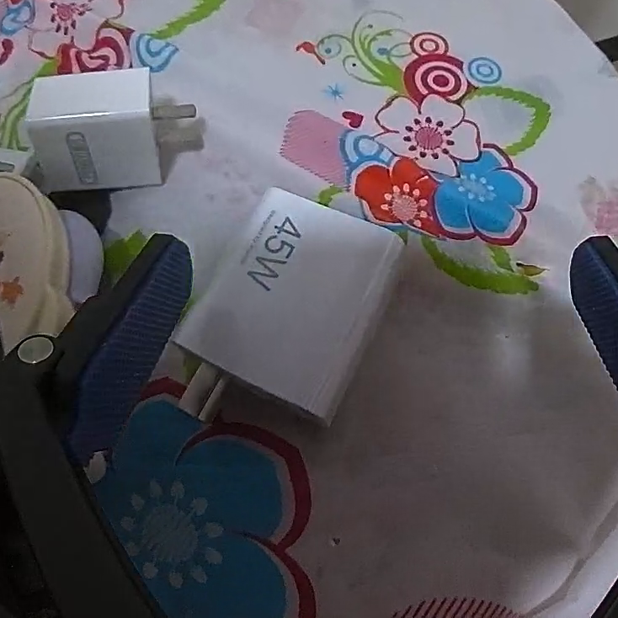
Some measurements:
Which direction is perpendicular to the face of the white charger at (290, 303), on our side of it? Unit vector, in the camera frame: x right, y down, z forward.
[-0.08, -0.34, -0.94]
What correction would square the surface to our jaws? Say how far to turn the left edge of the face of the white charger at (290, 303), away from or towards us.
Turn it away from us by 2 deg
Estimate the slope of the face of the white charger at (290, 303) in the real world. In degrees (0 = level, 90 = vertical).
2 deg
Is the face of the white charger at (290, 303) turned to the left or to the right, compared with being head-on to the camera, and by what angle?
To the left by 7 deg
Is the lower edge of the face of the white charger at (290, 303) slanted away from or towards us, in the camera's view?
Towards us
